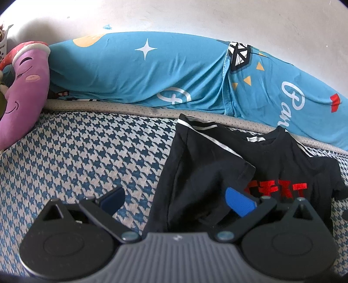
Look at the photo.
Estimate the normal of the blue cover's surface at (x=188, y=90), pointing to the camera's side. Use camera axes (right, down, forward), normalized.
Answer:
(-0.13, 0.41, -0.90)
